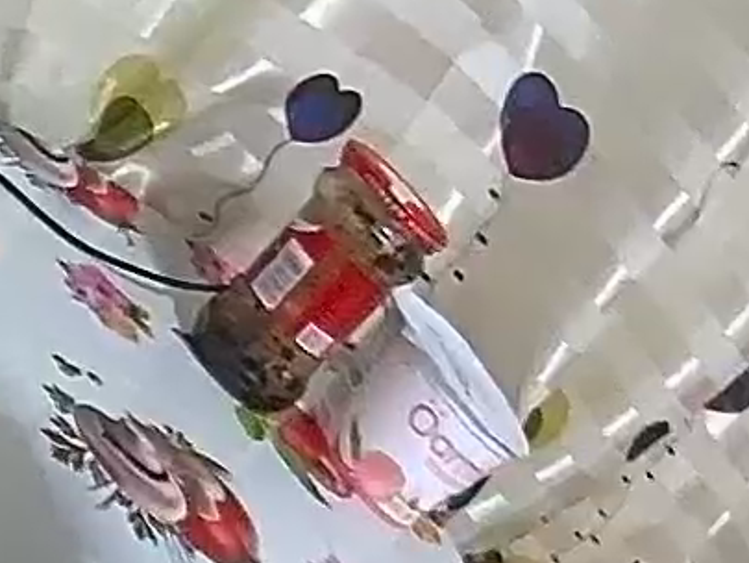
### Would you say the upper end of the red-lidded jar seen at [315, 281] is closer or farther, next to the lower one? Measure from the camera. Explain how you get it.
Ends: upper [408, 182]; lower [219, 380]
Axis, lower to upper (right, down, forward): [0.72, -0.68, -0.18]
Result: closer

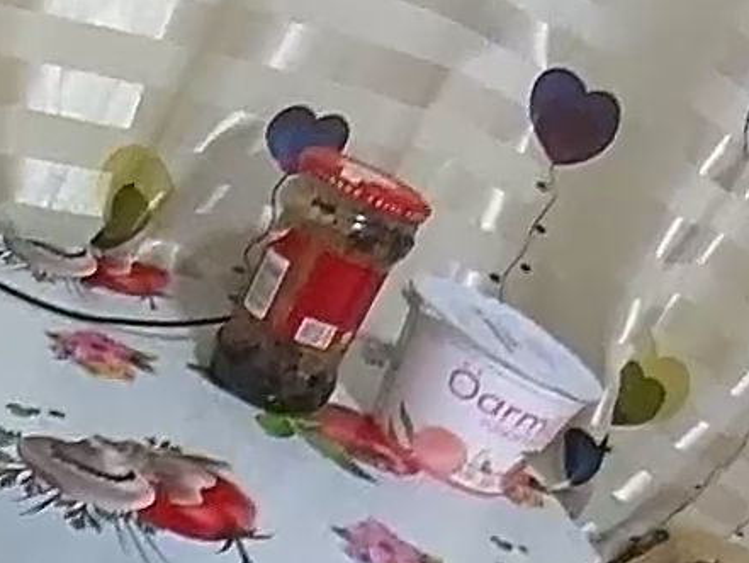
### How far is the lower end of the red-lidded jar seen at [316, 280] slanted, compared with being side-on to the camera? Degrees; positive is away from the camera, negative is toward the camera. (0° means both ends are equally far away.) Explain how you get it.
Ends: lower [261, 407]; upper [372, 156]
Axis, upper to lower (right, down, forward): [-0.41, 0.88, 0.25]
Result: 16

